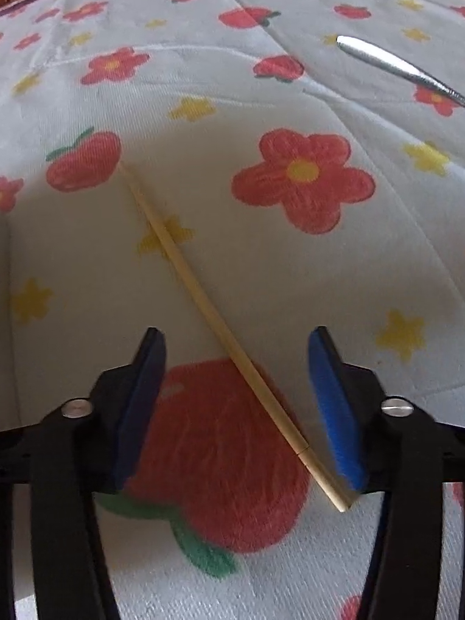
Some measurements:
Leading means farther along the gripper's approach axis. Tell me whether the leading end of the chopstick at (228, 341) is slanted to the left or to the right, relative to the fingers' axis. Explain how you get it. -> Ends: upper (120, 163); lower (346, 510)
Axis, lower to upper (right, down, forward): x=-0.52, y=-0.78, z=0.36
Fingers: x=0.00, y=-0.43, z=0.90
Result: to the left
